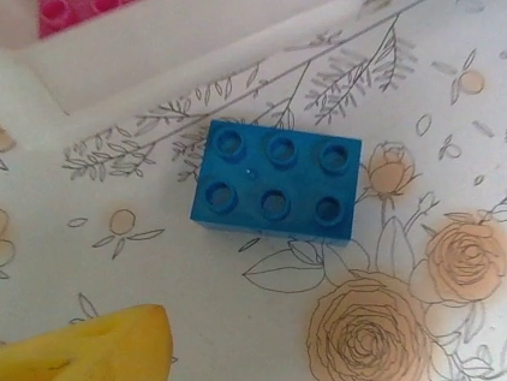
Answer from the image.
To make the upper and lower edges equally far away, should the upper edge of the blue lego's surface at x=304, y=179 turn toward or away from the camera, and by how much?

Turn it 12° toward the camera.

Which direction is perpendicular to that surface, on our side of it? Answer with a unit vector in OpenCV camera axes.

[-0.12, -0.19, -0.98]

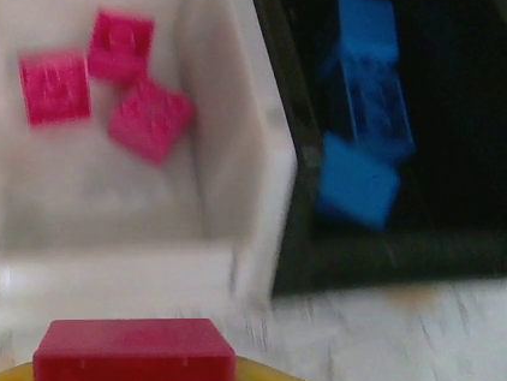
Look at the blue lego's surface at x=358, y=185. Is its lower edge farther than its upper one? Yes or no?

No.

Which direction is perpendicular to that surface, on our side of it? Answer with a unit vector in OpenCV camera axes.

[0.33, -0.42, -0.84]

